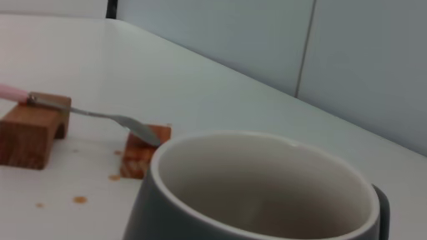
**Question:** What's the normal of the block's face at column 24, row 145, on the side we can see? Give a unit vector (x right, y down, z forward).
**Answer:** [0.06, 0.43, -0.90]

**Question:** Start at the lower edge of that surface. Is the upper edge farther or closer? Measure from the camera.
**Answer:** closer

